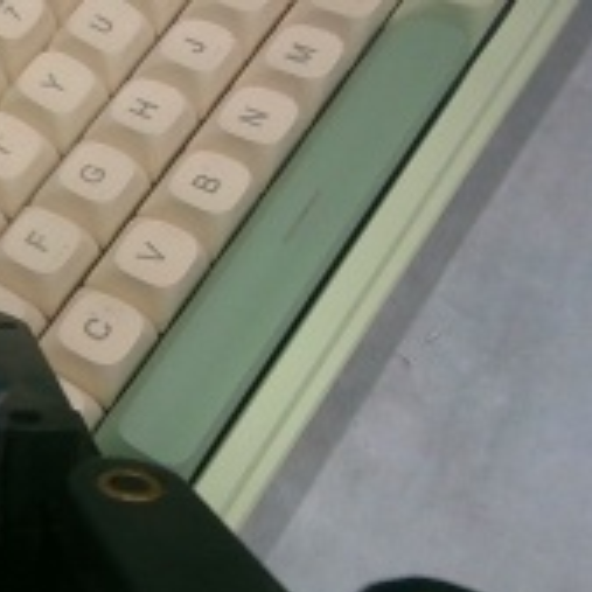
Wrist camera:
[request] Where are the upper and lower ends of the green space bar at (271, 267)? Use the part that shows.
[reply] (451, 7) and (131, 469)
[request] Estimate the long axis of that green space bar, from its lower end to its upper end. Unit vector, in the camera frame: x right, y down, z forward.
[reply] x=0.42, y=-0.71, z=0.56
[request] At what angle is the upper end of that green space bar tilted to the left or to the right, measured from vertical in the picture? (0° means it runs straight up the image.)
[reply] 35 degrees right.
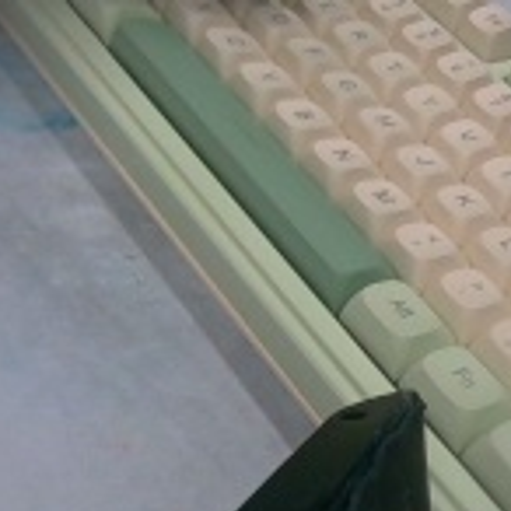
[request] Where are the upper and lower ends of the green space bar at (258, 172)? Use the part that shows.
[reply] (127, 19) and (365, 297)
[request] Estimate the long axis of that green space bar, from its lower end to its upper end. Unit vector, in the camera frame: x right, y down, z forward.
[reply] x=-0.43, y=-0.58, z=0.69
